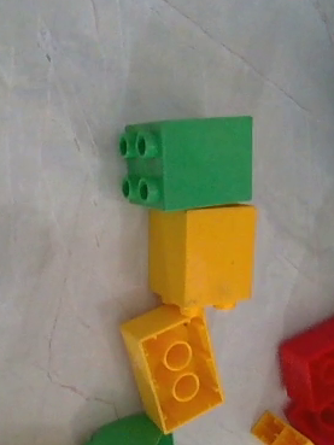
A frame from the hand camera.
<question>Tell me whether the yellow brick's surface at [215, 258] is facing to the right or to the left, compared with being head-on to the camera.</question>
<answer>To the right</answer>
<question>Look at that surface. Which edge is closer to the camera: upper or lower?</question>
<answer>The upper edge</answer>
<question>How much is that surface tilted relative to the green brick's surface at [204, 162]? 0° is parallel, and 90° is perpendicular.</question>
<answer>0°</answer>
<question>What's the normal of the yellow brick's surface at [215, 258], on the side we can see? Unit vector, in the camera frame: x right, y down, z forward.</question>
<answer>[0.46, 0.12, -0.88]</answer>
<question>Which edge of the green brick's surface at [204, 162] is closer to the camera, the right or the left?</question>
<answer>The left edge</answer>
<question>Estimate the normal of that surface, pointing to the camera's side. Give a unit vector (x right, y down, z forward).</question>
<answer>[0.47, 0.12, -0.88]</answer>
